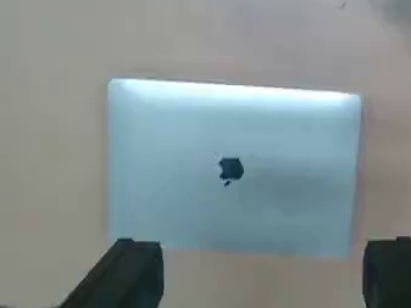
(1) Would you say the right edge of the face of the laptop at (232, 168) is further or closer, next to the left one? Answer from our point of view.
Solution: Closer
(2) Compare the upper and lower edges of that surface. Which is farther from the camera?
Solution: The lower edge
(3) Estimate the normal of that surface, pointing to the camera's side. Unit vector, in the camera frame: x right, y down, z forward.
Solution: x=-0.20, y=0.27, z=-0.94
